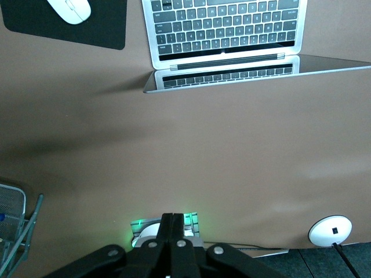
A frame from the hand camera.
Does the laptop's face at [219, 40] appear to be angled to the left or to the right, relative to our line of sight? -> Right
